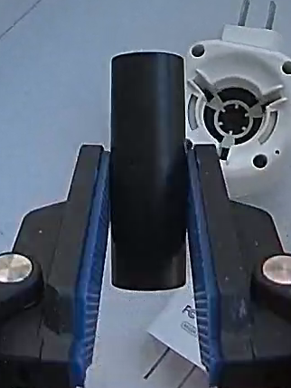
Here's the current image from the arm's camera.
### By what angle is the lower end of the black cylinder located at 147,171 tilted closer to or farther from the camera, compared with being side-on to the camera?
6 deg farther

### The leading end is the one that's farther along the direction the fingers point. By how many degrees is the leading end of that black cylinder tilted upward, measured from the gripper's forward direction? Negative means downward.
65

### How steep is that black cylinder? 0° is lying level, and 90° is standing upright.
20 deg

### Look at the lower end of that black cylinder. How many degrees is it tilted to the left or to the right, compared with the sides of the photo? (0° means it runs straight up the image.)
0 deg

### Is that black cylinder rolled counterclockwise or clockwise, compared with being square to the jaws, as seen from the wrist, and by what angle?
0 deg

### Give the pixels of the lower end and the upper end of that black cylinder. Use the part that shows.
146,290 and 147,51

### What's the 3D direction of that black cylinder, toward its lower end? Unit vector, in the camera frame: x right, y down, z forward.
(0.00, 0.99, 0.13)

